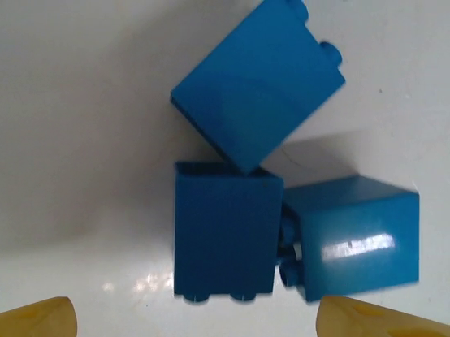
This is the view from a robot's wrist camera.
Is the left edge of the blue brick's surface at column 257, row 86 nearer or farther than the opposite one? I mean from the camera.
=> nearer
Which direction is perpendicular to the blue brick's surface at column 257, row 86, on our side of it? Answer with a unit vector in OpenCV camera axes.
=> x=0.15, y=0.16, z=-0.98
